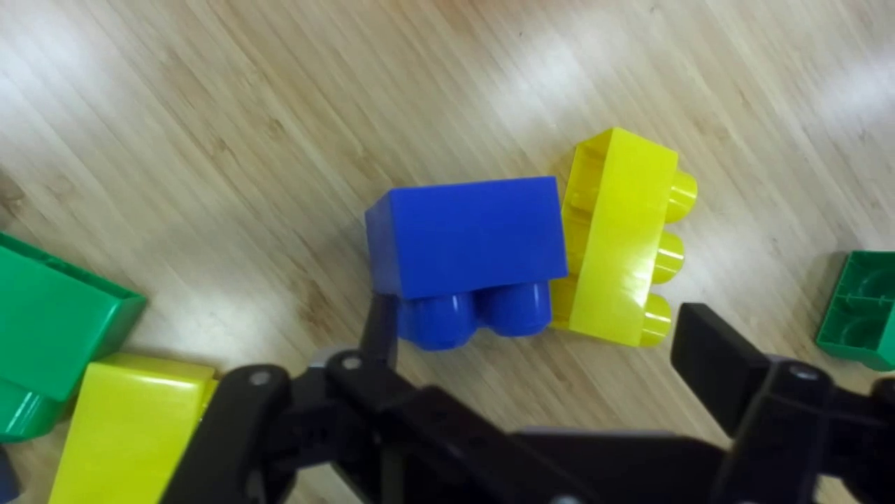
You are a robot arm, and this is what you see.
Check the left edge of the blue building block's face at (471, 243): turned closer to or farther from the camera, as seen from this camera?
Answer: Closer
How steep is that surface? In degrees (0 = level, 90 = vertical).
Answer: 1°
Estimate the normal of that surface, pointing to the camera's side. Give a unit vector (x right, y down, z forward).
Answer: x=0.26, y=-0.05, z=-0.96
